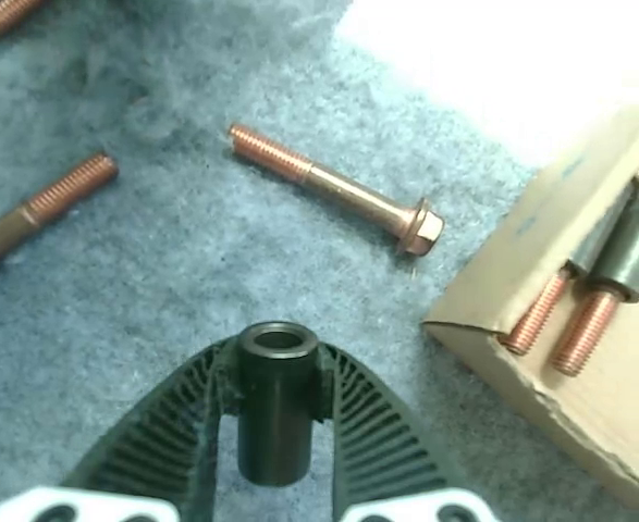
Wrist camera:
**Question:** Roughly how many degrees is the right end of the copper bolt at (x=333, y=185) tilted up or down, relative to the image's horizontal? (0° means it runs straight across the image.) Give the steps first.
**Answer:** Ends: right (x=437, y=238); left (x=228, y=132)
Result: down by 27°

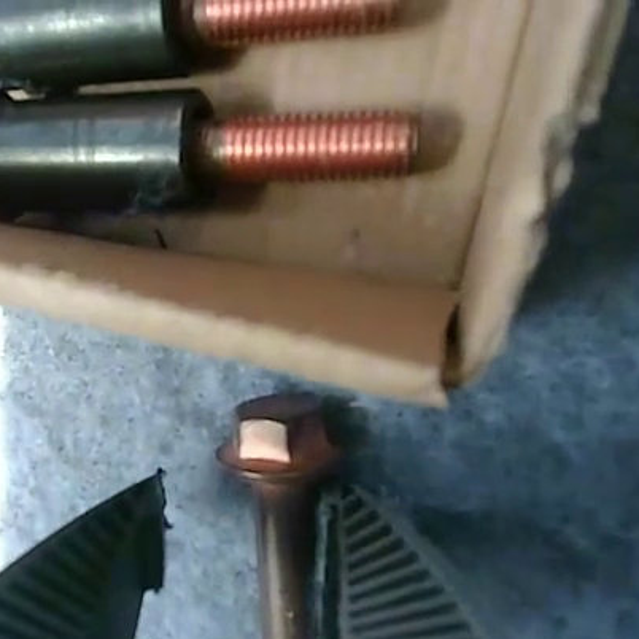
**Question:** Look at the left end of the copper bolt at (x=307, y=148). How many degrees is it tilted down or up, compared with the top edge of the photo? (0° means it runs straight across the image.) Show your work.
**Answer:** Ends: left (x=202, y=152); right (x=417, y=143)
Result: down by 2°

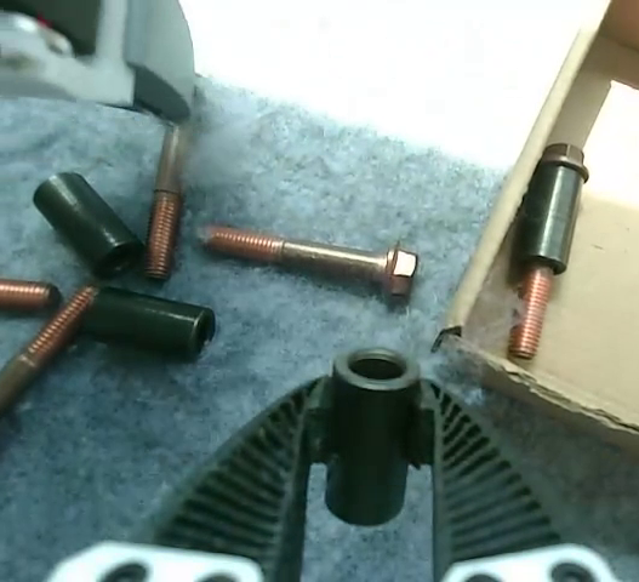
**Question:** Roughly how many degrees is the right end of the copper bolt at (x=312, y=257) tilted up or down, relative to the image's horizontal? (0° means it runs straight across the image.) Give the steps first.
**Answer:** Ends: right (x=415, y=276); left (x=202, y=237)
Result: down by 11°

